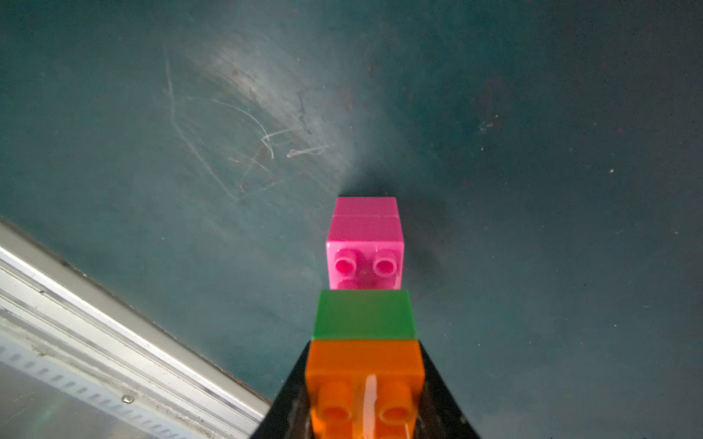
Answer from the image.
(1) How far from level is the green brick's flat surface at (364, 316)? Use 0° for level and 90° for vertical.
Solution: 82 degrees.
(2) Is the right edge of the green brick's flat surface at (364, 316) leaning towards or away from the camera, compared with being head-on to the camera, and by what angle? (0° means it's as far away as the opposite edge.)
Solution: Away from the camera by 4 degrees.
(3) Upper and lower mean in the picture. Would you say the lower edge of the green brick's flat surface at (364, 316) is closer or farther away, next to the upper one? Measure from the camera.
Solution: Closer.
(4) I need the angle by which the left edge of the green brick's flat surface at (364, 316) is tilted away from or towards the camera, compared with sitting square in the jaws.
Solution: Towards the camera by 1 degree.
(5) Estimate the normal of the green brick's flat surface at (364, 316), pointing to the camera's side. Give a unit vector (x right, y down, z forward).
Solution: [0.02, -0.79, -0.62]
